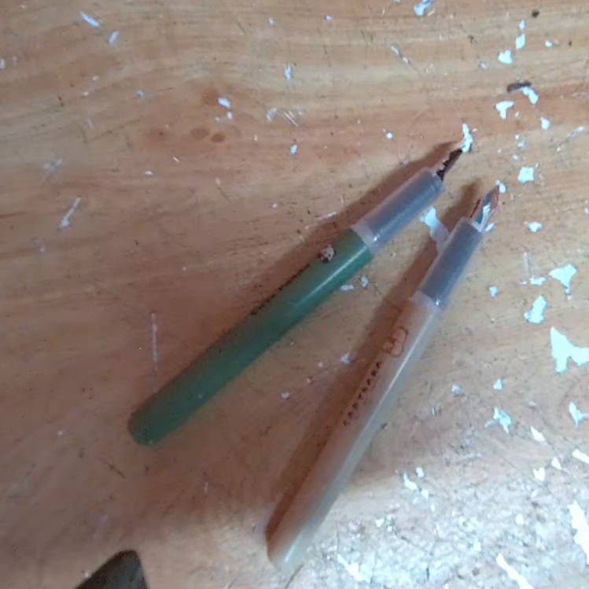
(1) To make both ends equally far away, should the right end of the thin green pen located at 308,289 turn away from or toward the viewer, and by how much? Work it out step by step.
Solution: Ends: right 464,155; left 133,438
Axis, left to right (right, down, forward): [0.78, -0.63, 0.05]
Result: Turn it 5° toward the viewer.
